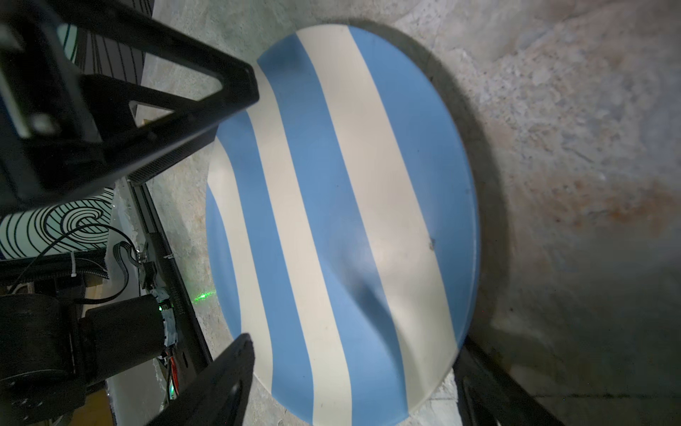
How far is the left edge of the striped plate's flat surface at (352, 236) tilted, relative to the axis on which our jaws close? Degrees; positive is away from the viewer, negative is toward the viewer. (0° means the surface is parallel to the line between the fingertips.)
37
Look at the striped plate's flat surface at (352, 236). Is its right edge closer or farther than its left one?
Closer.
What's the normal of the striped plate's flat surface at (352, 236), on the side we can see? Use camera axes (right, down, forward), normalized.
(-0.62, 0.06, -0.78)
